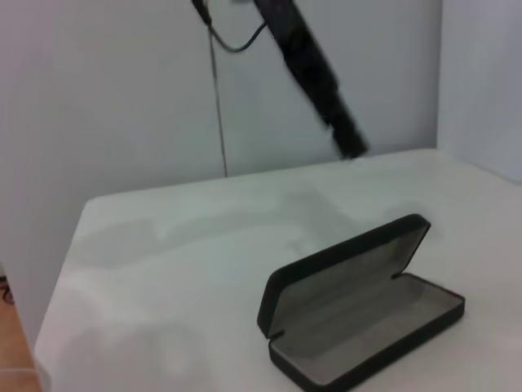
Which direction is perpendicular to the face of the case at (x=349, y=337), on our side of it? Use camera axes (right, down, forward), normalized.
[-0.04, -0.93, -0.36]

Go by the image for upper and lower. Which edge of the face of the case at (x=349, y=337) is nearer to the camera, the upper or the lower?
lower

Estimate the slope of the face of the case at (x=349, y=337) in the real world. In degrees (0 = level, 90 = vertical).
1 degree

